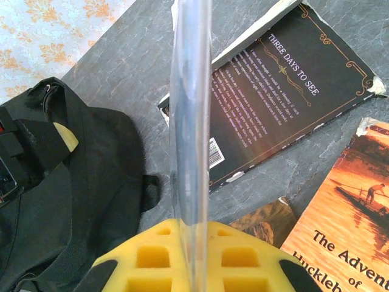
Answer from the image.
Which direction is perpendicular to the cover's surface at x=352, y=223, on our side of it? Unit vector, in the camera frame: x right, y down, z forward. (-0.52, -0.31, -0.79)
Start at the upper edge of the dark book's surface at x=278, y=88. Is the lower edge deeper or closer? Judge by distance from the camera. closer
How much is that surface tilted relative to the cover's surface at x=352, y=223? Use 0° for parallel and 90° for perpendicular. 11°
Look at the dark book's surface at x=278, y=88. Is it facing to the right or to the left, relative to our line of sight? to the left
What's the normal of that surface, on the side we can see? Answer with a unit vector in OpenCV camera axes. (-0.49, -0.14, -0.86)
